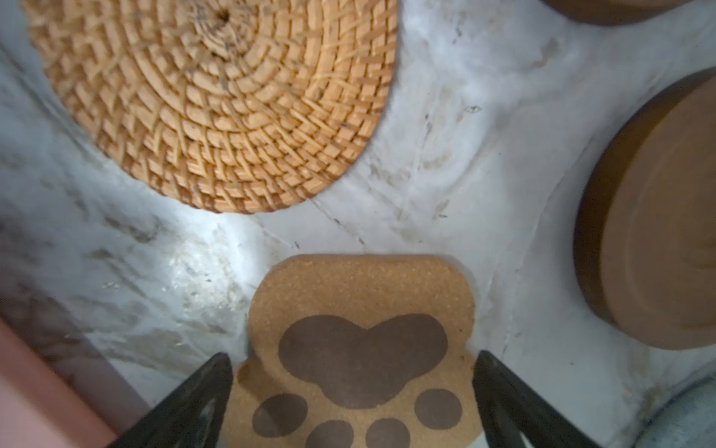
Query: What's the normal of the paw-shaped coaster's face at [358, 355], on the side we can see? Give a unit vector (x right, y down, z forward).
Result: x=0.10, y=0.25, z=-0.96
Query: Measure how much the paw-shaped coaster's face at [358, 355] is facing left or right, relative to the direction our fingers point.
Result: 5° right
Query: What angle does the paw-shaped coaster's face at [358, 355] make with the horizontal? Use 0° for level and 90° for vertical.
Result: 0°
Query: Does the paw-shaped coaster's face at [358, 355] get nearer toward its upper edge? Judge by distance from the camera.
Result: yes
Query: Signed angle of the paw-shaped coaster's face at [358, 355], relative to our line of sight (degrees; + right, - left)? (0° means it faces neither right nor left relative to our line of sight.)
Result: 7
